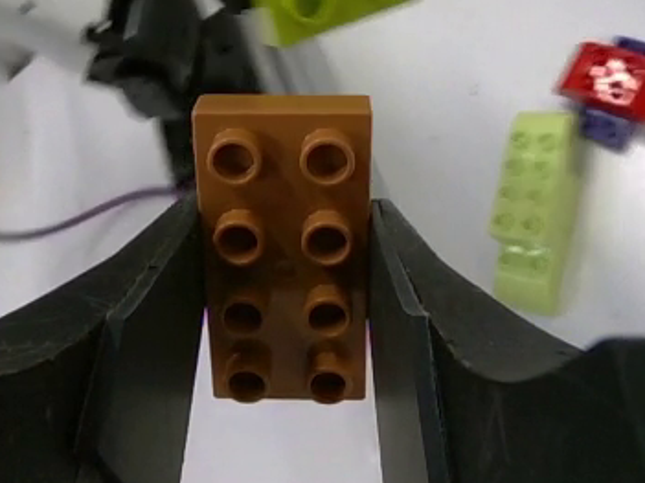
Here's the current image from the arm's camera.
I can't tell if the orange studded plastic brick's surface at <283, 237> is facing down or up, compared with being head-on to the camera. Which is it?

Down

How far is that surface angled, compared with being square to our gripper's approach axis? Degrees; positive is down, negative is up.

-31

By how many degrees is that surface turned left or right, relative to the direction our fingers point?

Left by 1 degree

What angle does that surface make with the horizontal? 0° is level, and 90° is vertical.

55 degrees

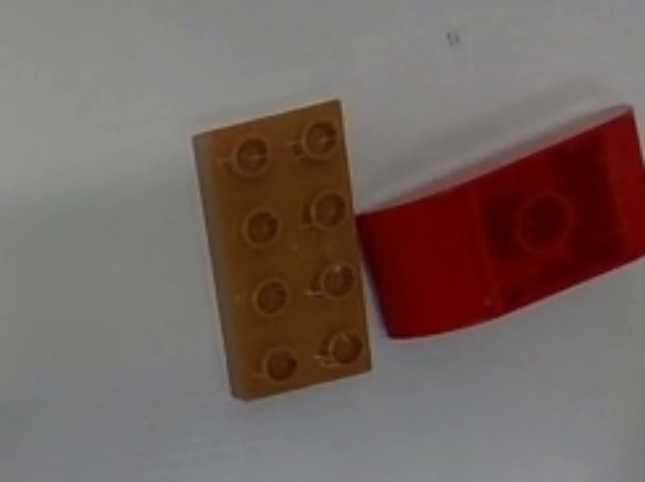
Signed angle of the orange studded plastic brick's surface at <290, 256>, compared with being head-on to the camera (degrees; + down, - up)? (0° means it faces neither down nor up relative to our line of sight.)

-1

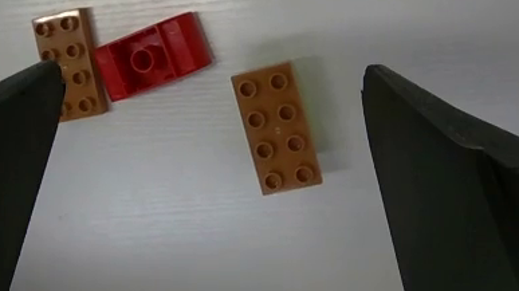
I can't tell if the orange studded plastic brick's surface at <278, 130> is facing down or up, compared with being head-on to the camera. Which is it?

Down

